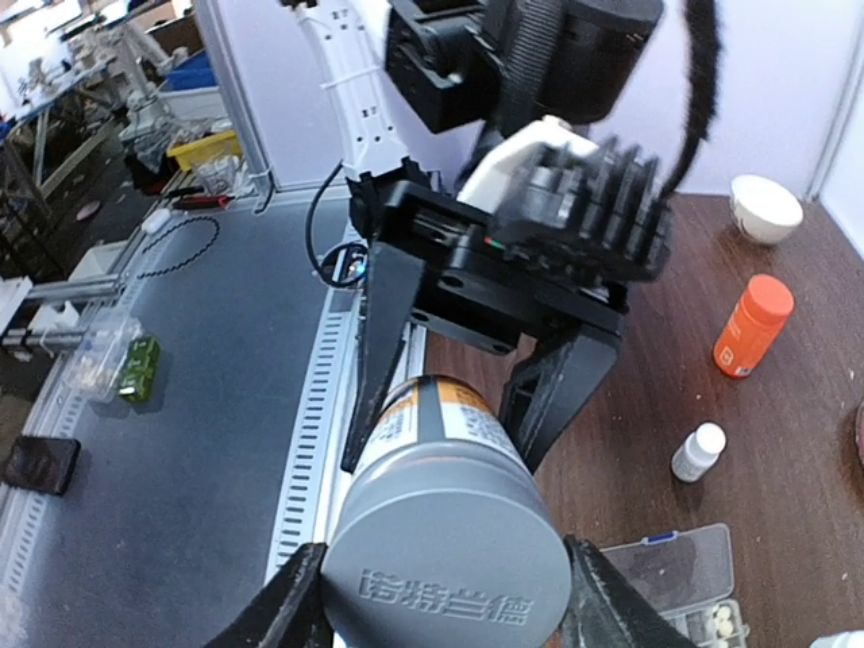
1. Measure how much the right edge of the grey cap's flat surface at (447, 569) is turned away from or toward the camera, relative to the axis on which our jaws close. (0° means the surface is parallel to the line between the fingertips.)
Away by 3°.
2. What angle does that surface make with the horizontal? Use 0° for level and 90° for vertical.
45°.
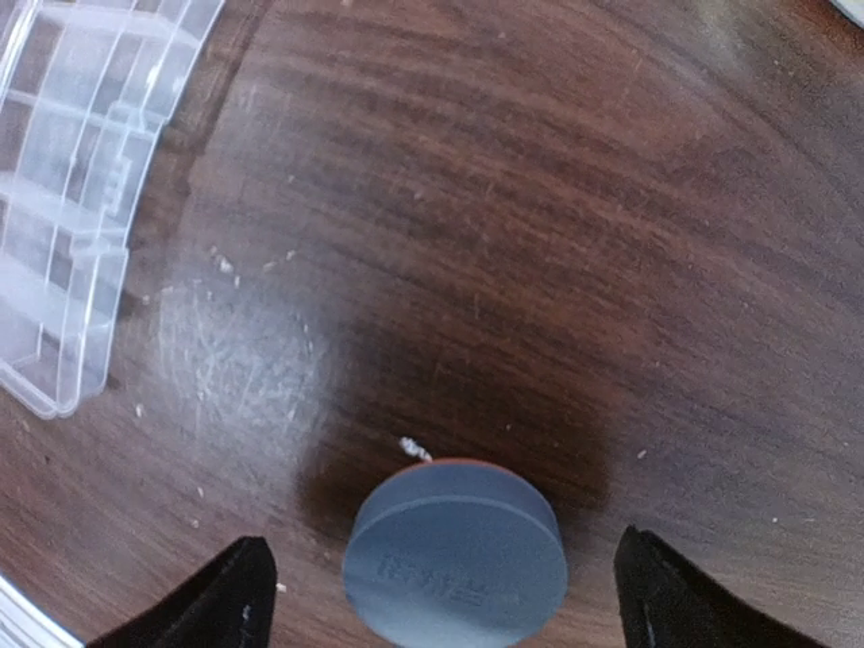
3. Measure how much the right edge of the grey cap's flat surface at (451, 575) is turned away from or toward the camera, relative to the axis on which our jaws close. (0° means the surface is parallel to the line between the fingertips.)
Toward by 2°.
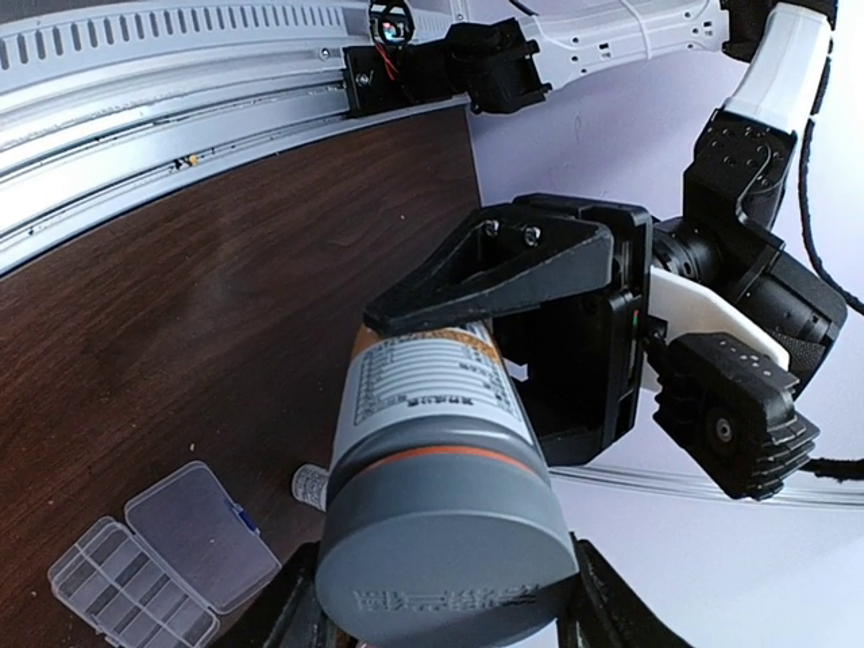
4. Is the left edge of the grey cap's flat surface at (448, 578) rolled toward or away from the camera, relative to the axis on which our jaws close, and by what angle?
Toward by 1°.
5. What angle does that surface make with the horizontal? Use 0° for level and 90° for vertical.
61°.
